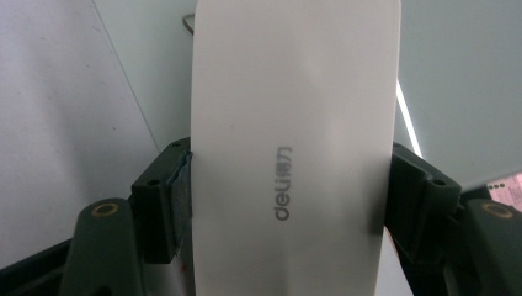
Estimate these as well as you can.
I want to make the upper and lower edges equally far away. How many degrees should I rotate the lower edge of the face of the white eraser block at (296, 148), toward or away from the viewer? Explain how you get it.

Normal (right, down, forward): (-0.07, 0.07, -1.00)
Result: Turn it toward the viewer by 4 degrees.

